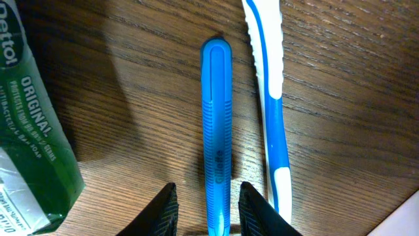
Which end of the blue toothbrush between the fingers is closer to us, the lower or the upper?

Upper

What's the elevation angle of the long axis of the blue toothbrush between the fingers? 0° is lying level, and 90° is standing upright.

5 degrees

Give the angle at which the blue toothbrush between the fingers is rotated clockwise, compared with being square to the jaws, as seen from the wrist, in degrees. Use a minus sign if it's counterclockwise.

-2

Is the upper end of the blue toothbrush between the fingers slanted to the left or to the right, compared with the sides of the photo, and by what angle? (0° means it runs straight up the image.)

1 degree left

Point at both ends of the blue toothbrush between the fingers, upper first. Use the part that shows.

(215, 38) and (218, 235)

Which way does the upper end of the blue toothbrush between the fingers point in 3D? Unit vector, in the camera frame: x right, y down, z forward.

[-0.03, -0.93, -0.36]

